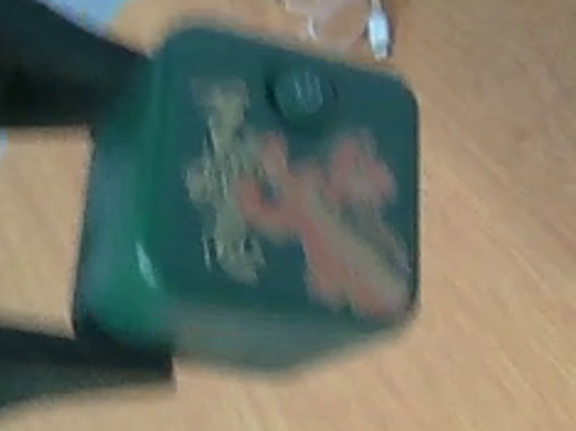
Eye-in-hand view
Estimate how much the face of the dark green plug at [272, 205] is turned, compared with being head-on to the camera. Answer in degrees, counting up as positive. 18
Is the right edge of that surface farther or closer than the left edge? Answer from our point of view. farther
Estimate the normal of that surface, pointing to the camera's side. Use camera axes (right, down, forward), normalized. [0.36, -0.28, -0.89]
